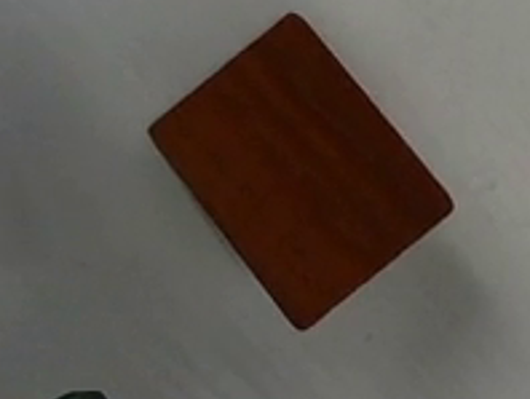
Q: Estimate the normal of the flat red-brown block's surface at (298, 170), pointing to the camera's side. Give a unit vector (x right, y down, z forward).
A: (-0.20, -0.19, -0.96)
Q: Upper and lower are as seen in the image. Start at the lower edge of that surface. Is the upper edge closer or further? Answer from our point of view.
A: further
